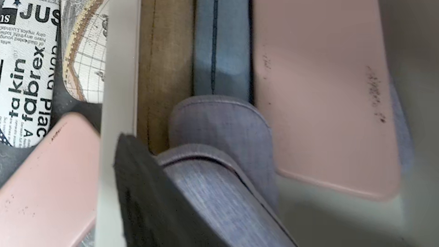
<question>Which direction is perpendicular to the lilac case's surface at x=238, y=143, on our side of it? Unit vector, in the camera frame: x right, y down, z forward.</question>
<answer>[0.40, 0.11, -0.91]</answer>
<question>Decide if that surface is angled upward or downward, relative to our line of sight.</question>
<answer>downward</answer>
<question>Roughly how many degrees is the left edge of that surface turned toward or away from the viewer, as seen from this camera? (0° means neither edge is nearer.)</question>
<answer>toward the viewer by 26 degrees</answer>
